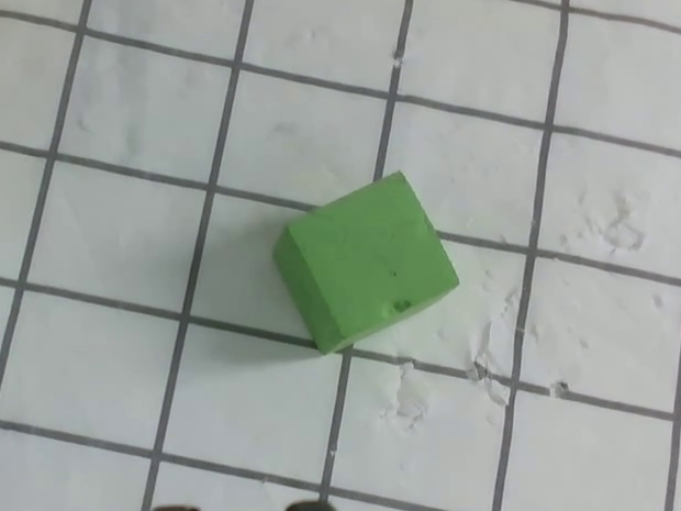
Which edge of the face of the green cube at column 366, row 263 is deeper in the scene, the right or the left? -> Right
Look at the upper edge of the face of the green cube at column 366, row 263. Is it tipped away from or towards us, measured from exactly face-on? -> Away
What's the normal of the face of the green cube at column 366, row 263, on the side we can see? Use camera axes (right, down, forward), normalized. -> (0.18, -0.23, -0.96)
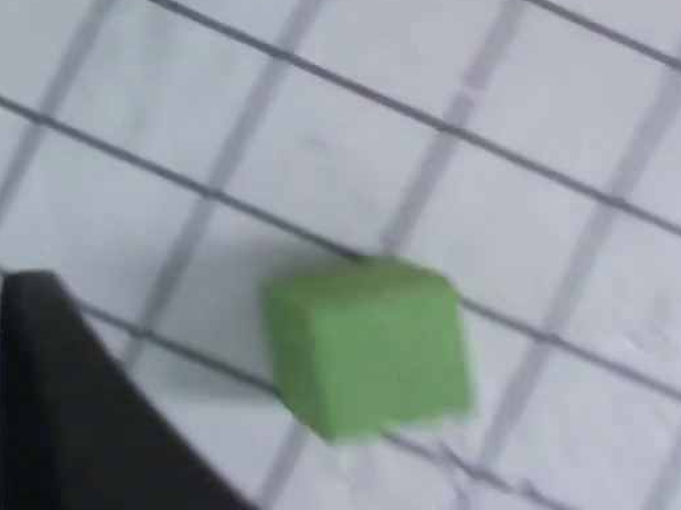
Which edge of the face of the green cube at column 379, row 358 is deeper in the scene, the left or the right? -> Right
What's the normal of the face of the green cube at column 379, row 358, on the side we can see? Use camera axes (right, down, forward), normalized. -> (0.34, 0.18, -0.92)
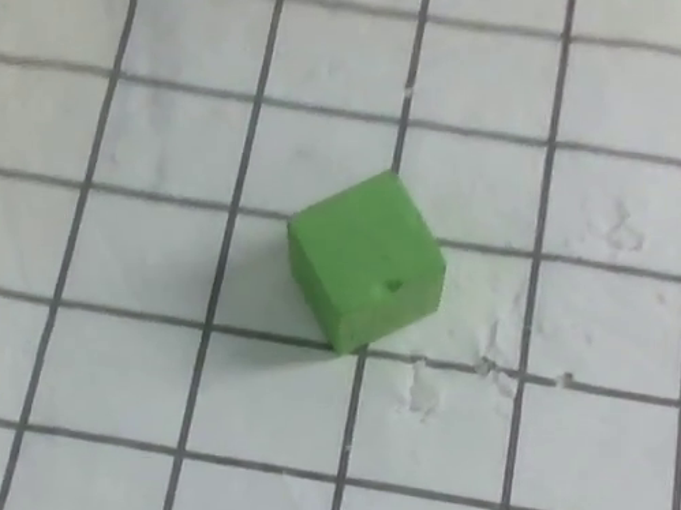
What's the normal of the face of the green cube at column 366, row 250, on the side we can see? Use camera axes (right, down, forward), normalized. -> (0.02, -0.37, -0.93)
